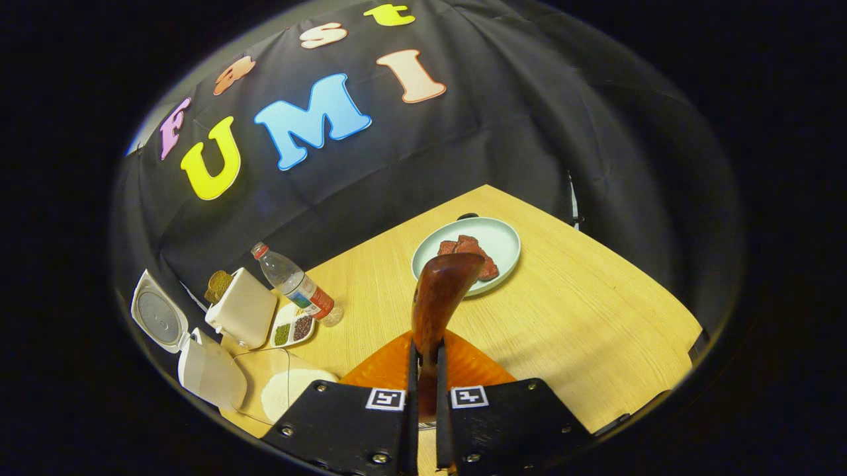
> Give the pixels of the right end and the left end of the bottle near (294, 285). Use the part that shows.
(338, 320) and (256, 245)
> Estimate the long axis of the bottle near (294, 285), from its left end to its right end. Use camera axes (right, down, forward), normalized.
[0.52, 0.76, 0.39]
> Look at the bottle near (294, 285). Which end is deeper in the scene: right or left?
The right end.
